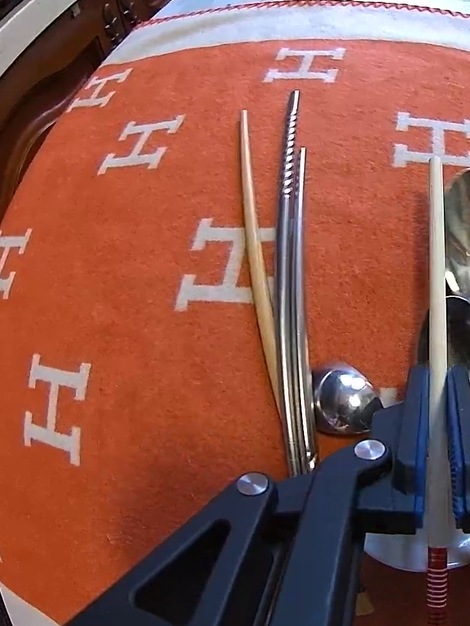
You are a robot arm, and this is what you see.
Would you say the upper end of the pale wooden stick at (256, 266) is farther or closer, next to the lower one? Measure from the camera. Farther.
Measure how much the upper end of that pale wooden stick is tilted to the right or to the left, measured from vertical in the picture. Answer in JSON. {"direction": "left", "degrees": 8}
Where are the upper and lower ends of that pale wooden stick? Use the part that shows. (245, 109) and (287, 420)
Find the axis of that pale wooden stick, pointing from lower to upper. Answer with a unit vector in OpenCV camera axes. x=-0.12, y=-0.90, z=0.41
